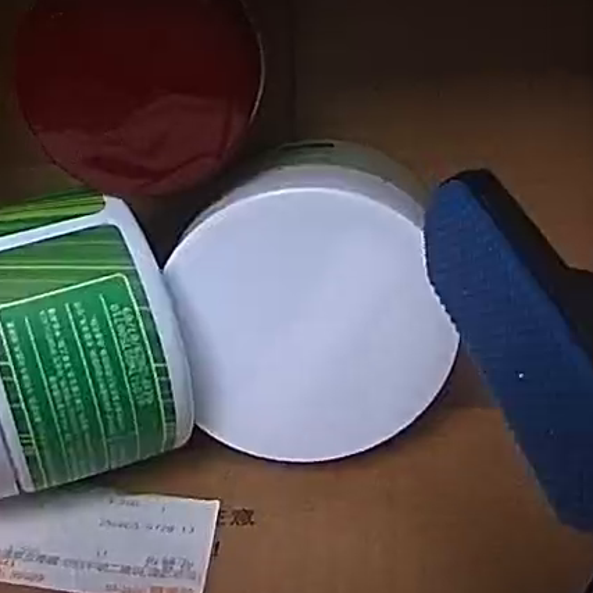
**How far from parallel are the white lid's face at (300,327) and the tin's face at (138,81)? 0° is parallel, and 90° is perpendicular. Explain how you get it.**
Normal (right, down, forward): [-0.07, 0.39, -0.92]
Other normal: [-0.05, 0.39, -0.92]
Result: 1 deg

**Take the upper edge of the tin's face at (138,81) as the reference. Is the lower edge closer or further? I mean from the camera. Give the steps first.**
Normal (right, down, forward): [-0.05, 0.39, -0.92]
Result: further

